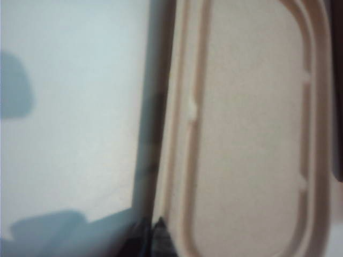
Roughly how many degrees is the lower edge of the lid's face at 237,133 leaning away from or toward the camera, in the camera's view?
Toward the camera by 3°.

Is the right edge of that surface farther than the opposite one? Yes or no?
Yes.

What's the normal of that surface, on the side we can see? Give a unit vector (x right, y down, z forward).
x=0.50, y=-0.05, z=-0.86

